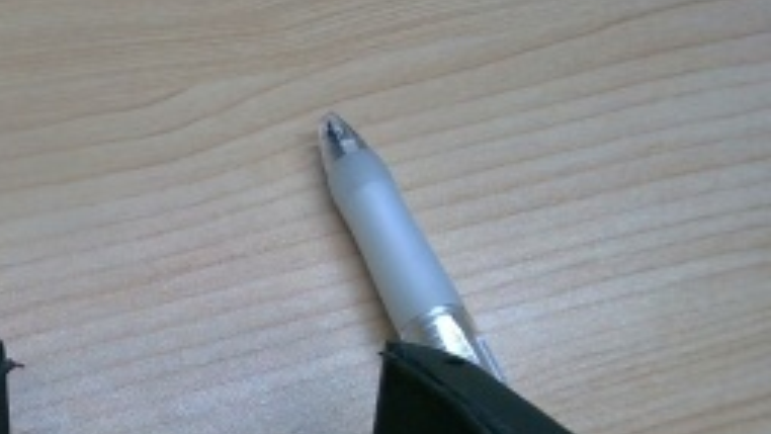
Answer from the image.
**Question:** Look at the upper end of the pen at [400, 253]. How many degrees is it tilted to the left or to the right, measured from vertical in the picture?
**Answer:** to the left by 30°

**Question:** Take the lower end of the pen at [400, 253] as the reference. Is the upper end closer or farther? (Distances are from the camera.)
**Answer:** farther

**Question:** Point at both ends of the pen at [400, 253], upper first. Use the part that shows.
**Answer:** [322, 119] and [479, 392]

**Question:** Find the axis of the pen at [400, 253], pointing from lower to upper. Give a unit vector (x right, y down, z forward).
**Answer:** [-0.42, -0.73, 0.54]

